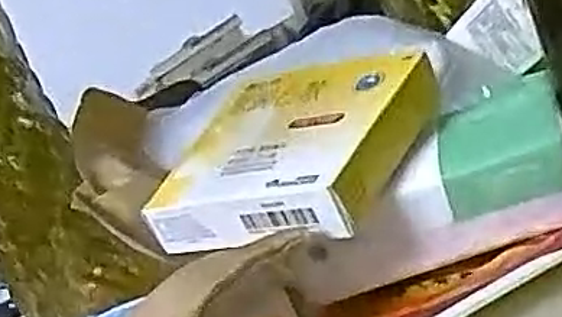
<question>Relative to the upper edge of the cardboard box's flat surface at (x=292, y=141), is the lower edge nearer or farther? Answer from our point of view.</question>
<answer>nearer</answer>
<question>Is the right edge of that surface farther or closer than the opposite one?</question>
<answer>closer</answer>
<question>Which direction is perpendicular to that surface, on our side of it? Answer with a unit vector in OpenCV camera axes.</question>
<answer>[-0.43, -0.77, -0.47]</answer>
